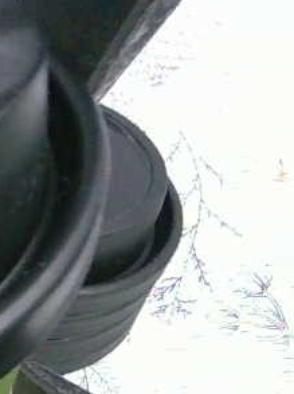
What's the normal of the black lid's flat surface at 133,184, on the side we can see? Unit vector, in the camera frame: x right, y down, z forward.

x=0.35, y=-0.73, z=-0.59

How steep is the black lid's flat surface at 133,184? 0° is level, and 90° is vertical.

5°

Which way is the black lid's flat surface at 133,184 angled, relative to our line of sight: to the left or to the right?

right

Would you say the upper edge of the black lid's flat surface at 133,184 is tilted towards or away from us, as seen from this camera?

away

